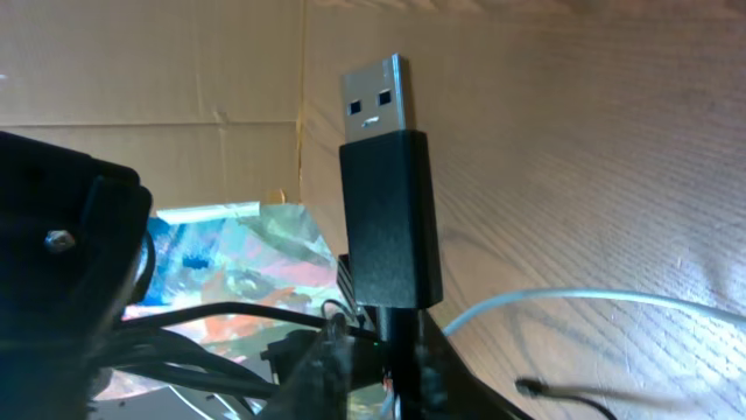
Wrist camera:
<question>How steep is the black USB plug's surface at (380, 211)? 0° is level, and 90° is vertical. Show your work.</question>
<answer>Normal (right, down, forward): [-0.59, 0.11, -0.80]
Up: [-0.91, 0.09, -0.40]
Result: 30°</answer>
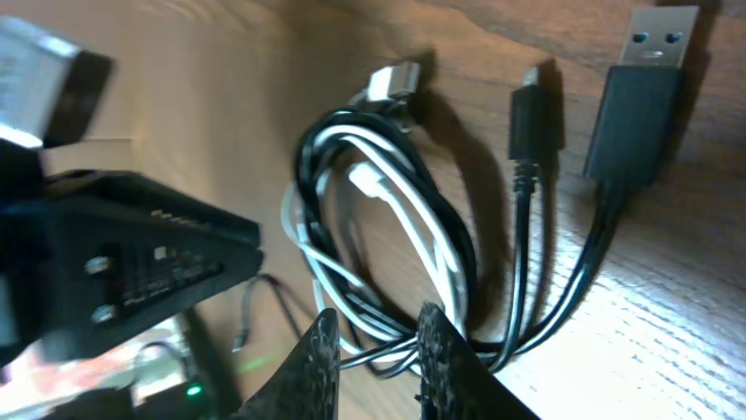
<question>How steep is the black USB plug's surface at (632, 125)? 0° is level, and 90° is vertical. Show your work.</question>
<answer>Normal (right, down, forward): [-0.68, 0.17, -0.71]
Up: [-0.78, 0.13, -0.61]
Result: 9°</answer>
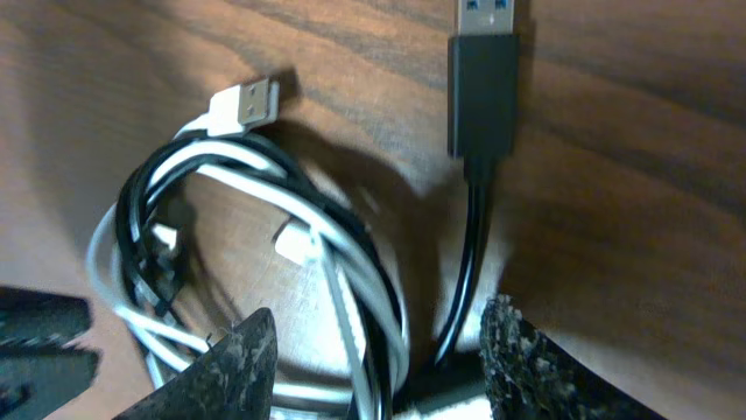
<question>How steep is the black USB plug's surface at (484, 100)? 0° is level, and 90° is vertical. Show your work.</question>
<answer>Normal (right, down, forward): [-0.19, 0.20, -0.96]
Up: [-0.42, 0.19, -0.89]
Result: 14°</answer>
